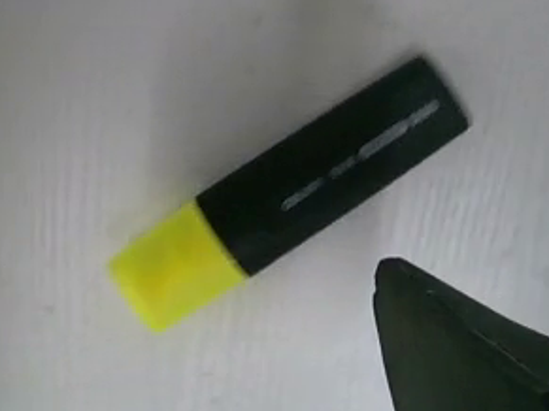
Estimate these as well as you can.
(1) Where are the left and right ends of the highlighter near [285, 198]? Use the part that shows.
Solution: [128, 303] and [449, 88]
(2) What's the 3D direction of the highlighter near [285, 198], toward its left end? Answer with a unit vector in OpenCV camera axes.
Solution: [-0.83, 0.56, 0.07]
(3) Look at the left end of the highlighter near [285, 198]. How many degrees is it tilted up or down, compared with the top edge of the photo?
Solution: 34 degrees down
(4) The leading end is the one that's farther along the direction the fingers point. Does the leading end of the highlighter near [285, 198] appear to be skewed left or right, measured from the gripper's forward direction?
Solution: right
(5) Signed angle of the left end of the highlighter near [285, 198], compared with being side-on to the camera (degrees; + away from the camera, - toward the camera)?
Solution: 3
